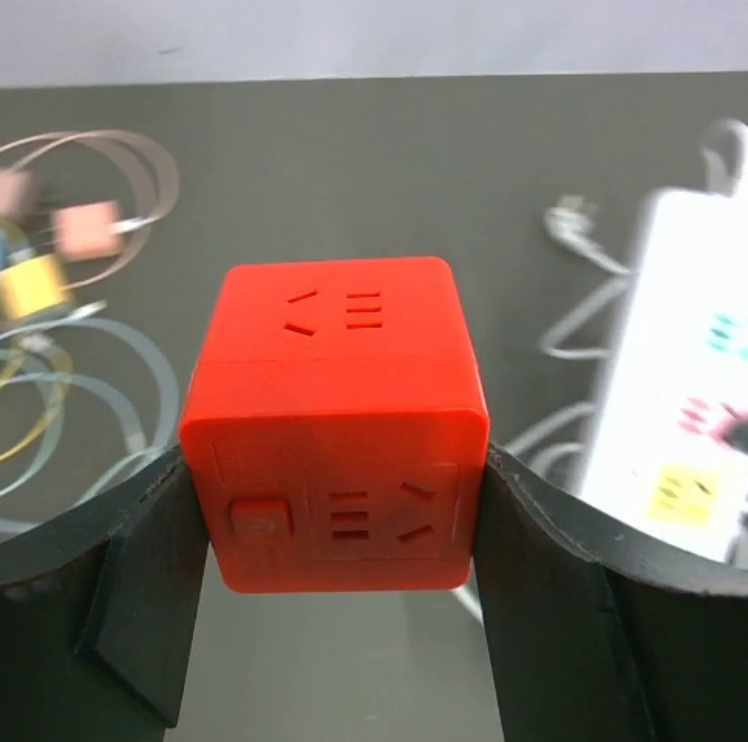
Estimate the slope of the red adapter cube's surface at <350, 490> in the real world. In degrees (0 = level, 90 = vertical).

52°.

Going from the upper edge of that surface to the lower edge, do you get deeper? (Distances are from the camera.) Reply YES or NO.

YES

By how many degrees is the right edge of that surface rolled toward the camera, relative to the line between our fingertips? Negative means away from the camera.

0

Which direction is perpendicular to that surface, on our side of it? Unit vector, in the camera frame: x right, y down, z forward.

(0.03, 0.56, -0.83)

